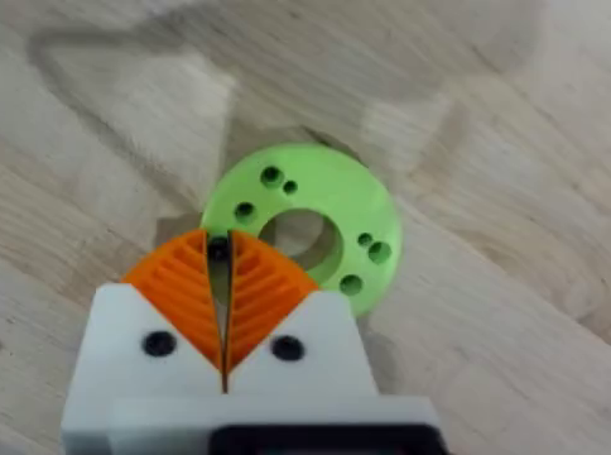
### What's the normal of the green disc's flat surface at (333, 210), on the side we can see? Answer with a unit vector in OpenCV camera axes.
x=0.15, y=0.29, z=-0.94

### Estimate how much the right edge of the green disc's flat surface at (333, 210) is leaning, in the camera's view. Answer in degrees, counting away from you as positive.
13

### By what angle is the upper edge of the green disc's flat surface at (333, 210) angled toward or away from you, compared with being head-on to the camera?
toward me by 15 deg

